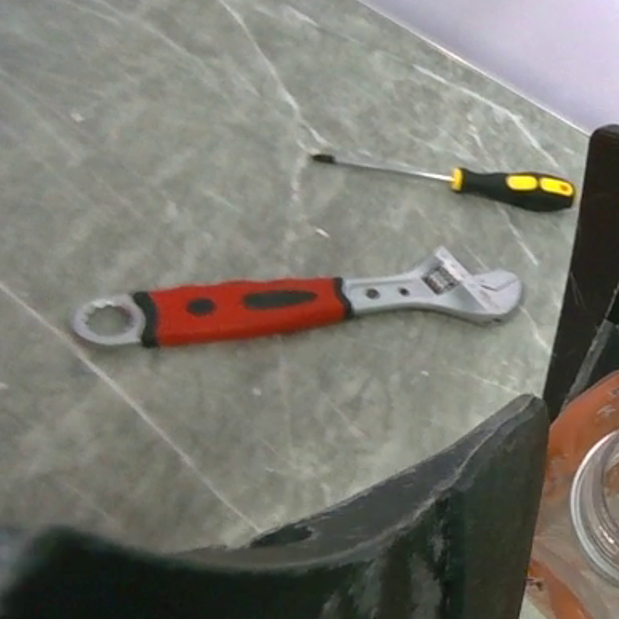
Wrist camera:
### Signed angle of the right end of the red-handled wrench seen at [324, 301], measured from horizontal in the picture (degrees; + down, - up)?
-7

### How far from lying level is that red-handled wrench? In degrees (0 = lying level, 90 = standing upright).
0°

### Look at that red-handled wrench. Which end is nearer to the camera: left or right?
the left end

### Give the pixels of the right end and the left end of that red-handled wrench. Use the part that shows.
[521, 277] and [72, 332]

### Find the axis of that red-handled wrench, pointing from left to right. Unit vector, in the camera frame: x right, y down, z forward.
(0.96, -0.14, 0.26)

